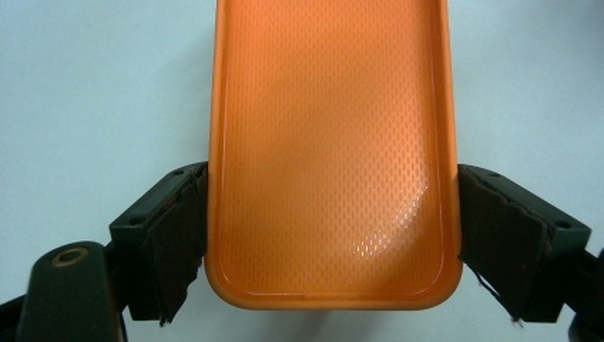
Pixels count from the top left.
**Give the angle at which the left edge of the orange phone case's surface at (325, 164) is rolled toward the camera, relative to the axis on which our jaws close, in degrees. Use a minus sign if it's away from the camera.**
-1

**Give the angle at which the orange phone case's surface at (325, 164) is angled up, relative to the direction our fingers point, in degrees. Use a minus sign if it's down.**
25

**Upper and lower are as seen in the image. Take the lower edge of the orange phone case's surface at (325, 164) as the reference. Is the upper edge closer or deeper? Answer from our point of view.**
deeper

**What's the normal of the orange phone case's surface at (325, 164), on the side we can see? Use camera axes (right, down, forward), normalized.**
(-0.01, -0.13, -0.99)

